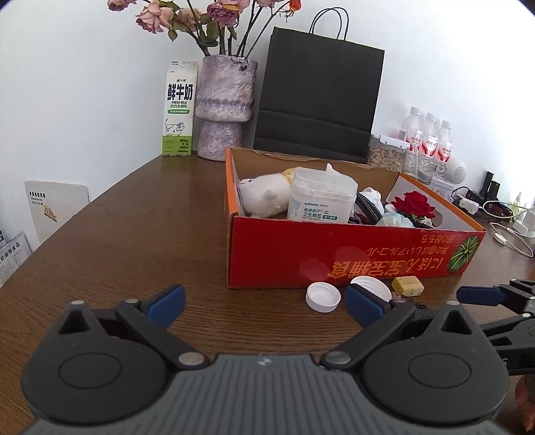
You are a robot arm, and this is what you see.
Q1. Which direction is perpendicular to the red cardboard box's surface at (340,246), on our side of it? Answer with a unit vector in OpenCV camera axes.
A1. [0.15, 0.52, -0.84]

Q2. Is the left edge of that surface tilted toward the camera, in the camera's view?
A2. yes

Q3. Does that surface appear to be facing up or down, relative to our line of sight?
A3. down

